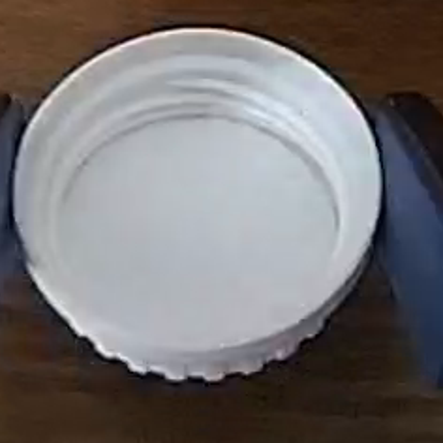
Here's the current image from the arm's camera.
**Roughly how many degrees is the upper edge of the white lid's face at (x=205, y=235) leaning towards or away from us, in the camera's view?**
18 degrees away

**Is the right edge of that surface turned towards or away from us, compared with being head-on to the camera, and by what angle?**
3 degrees towards

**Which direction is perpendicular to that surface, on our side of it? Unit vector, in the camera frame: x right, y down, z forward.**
x=-0.03, y=-0.32, z=-0.95

